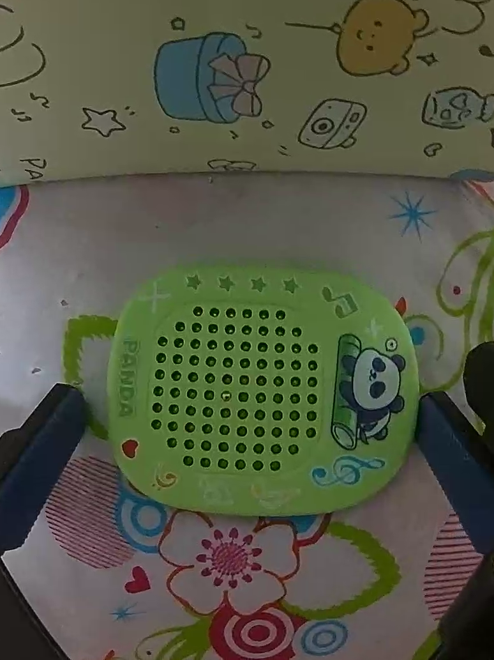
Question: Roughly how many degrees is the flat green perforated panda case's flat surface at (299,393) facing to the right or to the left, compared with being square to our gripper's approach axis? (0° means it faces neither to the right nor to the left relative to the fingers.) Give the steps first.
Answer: Normal (right, down, forward): x=0.00, y=-0.20, z=-0.98
Fingers: x=-0.01, y=-0.40, z=0.92
Result: 1 degree to the left

